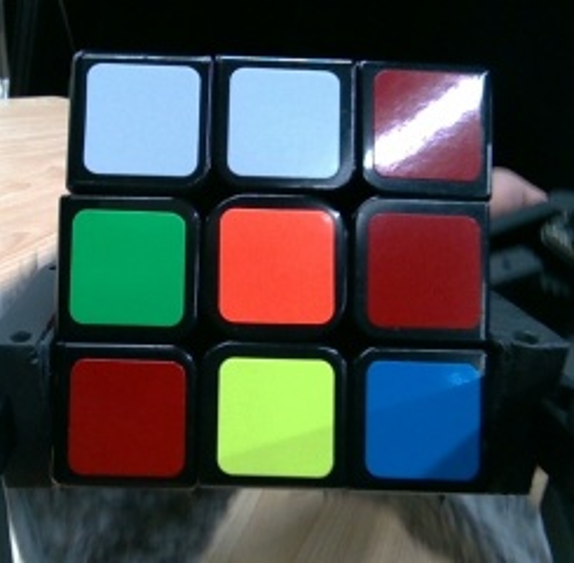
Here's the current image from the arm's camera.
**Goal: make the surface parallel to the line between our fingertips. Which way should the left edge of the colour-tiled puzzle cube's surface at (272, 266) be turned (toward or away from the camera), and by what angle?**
turn it 3 degrees toward the camera

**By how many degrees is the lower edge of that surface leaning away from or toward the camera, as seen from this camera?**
2 degrees toward

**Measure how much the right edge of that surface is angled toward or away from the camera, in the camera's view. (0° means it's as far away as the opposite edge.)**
6 degrees away

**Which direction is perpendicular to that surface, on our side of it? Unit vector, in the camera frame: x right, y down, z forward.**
(0.13, 0.00, -0.99)

